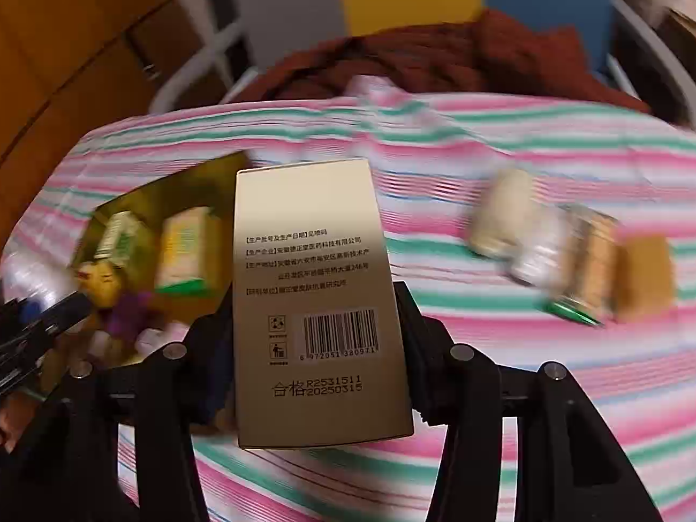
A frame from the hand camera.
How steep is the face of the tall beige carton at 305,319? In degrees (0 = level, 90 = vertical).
16°
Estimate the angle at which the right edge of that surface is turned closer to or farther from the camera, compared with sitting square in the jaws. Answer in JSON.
{"direction": "closer", "degrees": 5}
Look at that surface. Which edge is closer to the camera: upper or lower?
lower
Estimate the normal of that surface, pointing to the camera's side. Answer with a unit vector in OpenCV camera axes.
x=0.00, y=-0.37, z=-0.93
